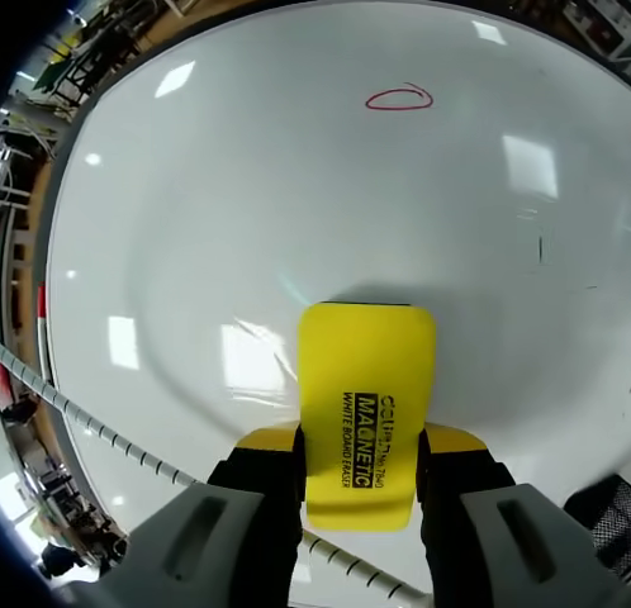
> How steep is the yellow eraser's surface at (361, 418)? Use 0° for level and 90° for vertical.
3°
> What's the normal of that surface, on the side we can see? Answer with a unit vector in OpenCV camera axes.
[-0.19, -0.04, -0.98]
